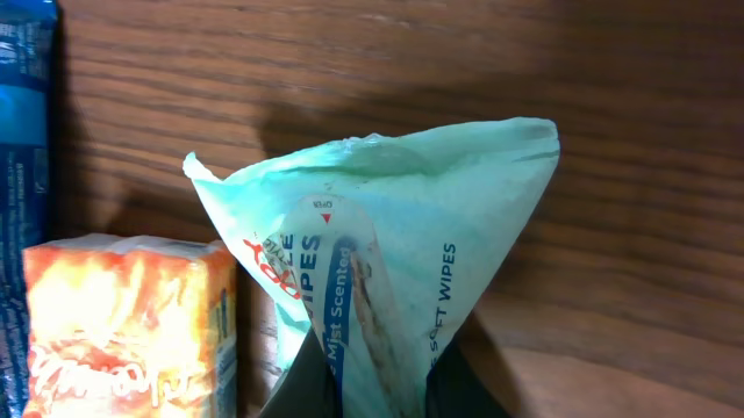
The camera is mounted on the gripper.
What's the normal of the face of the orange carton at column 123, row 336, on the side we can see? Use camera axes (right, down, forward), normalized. [0.03, 0.04, -1.00]
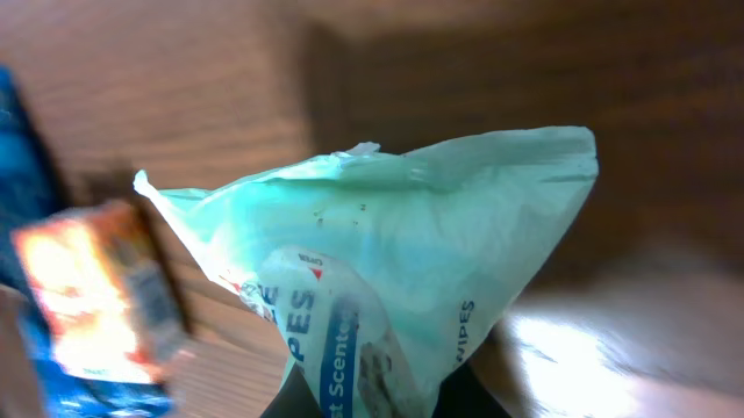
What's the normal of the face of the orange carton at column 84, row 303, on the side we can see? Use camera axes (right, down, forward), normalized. [-0.29, 0.21, -0.93]
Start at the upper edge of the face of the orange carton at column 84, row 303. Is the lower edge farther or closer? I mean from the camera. Farther.
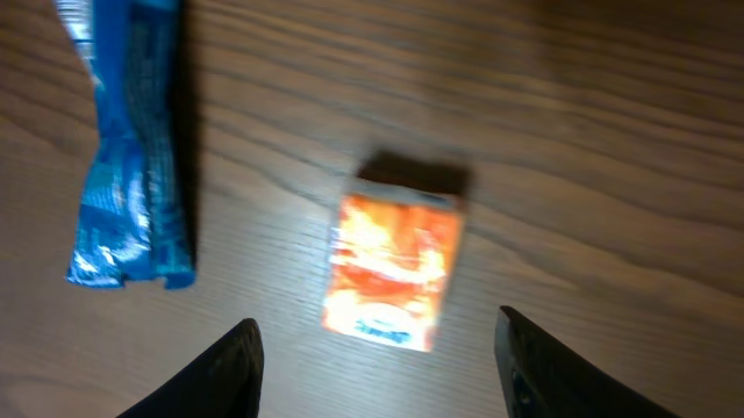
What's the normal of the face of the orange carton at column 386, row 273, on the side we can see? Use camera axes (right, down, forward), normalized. [-0.15, 0.31, -0.94]
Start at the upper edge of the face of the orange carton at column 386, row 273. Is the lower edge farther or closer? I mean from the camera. Farther.
